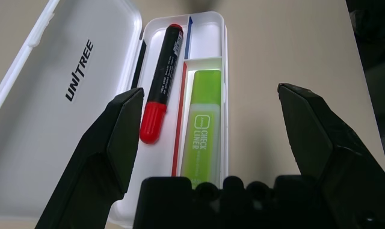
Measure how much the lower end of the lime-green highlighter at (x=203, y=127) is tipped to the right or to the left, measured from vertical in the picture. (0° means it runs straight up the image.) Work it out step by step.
Ends: lower (x=198, y=188); upper (x=208, y=69)
Result: 5° to the left.
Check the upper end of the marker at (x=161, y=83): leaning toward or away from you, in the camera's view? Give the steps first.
Ends: upper (x=177, y=24); lower (x=146, y=143)
Axis, lower to upper (right, down, forward): x=0.15, y=-0.91, z=0.38
Result: Away from me.
